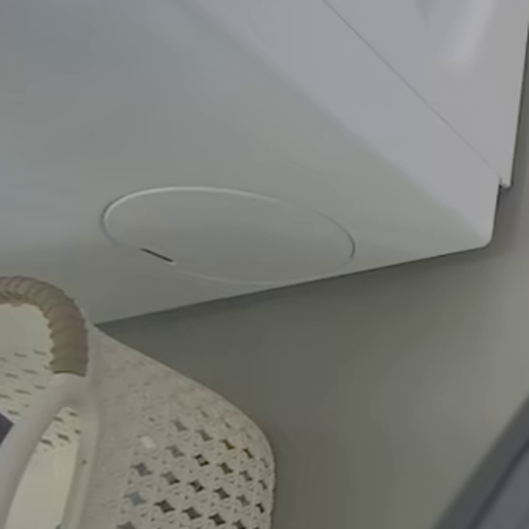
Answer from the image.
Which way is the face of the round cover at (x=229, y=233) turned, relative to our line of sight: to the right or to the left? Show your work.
Normal (right, down, forward): [-0.17, 0.90, -0.40]
Result: left
